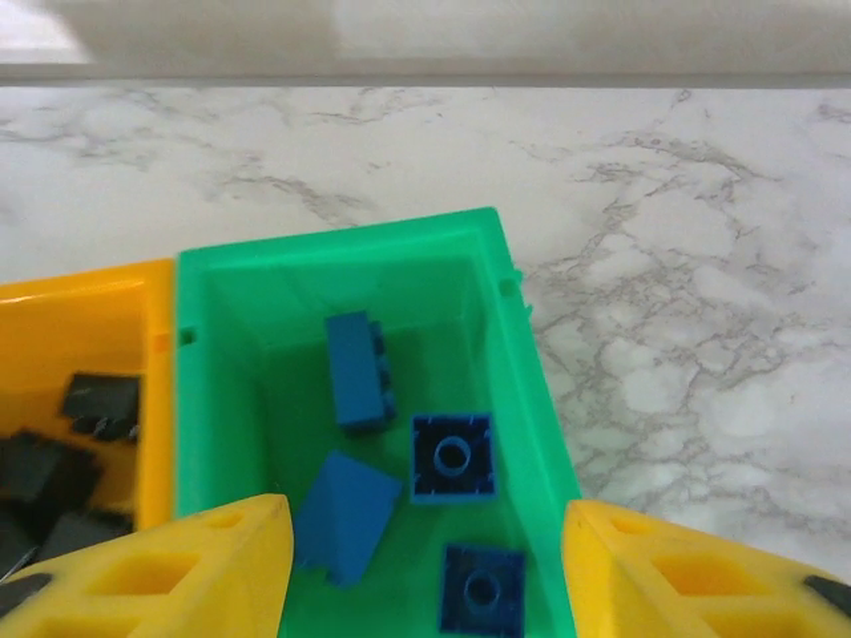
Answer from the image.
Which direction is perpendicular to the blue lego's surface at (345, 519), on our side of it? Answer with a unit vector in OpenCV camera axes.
x=-0.02, y=-0.37, z=-0.93
